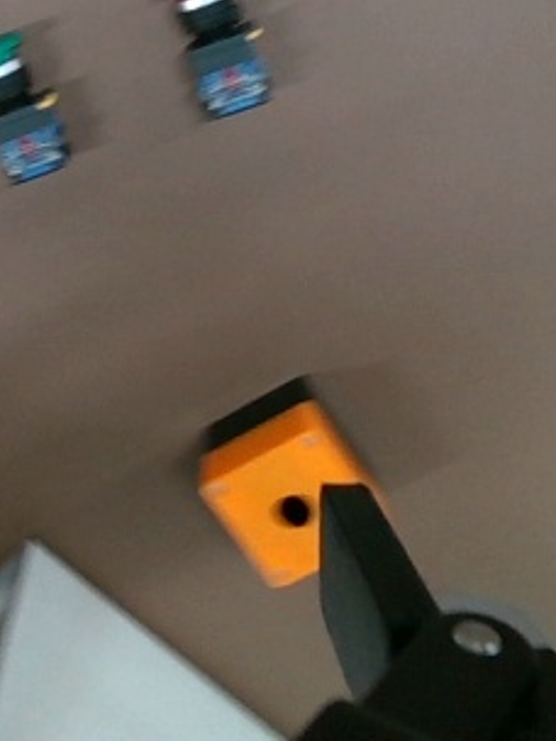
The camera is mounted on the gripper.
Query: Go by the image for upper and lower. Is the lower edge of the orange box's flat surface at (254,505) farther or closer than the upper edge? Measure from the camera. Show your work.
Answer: Normal (right, down, forward): [0.04, 0.45, -0.89]
Result: Farther.
